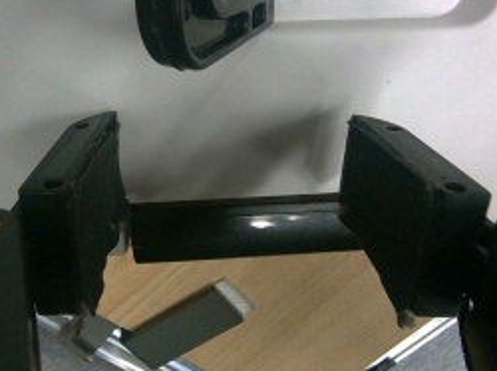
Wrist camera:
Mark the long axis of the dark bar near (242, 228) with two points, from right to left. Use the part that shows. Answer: (358, 222) and (132, 234)
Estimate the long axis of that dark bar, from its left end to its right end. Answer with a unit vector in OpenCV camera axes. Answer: x=0.99, y=-0.06, z=0.15
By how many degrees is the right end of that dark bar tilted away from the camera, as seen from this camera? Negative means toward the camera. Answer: 8
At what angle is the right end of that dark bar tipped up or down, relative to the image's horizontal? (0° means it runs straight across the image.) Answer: 3° up
